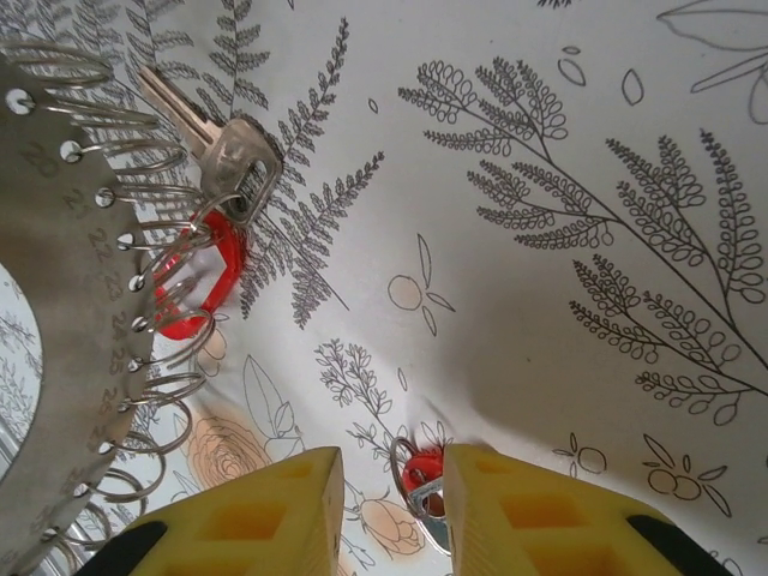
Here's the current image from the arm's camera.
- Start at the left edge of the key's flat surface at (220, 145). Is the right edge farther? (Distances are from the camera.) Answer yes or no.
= No.
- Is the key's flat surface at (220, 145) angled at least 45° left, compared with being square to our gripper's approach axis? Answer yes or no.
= No.
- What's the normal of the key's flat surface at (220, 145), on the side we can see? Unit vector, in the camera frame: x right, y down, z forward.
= [-0.44, 0.22, -0.87]
